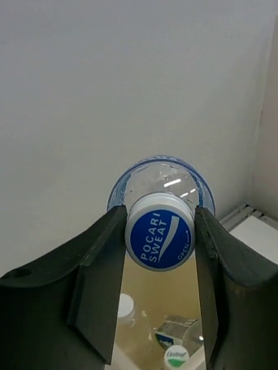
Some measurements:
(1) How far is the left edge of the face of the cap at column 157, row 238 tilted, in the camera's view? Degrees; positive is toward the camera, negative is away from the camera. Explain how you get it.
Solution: Normal (right, down, forward): x=0.03, y=0.19, z=-0.98
Result: 6
